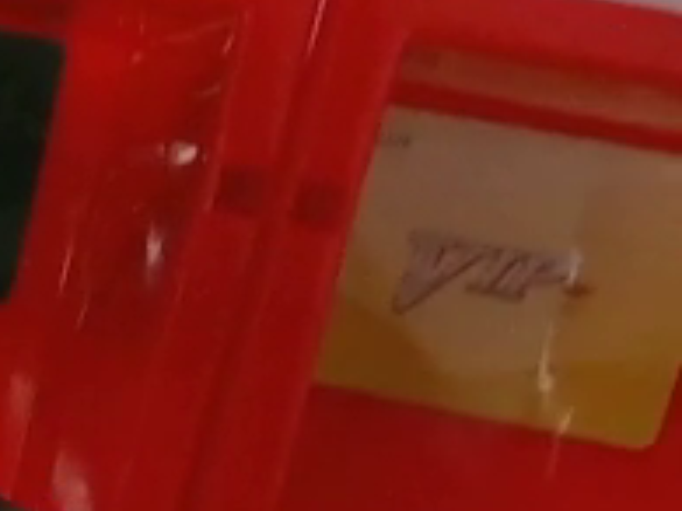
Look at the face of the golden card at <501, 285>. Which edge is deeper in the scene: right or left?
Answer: right
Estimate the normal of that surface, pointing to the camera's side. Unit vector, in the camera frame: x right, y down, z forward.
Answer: (0.34, 0.09, -0.93)
